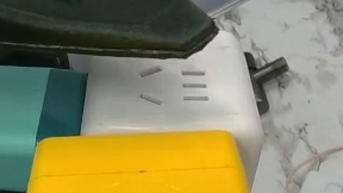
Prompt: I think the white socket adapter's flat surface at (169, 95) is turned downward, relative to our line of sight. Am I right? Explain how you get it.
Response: Normal (right, down, forward): (0.03, -0.70, -0.71)
Result: No

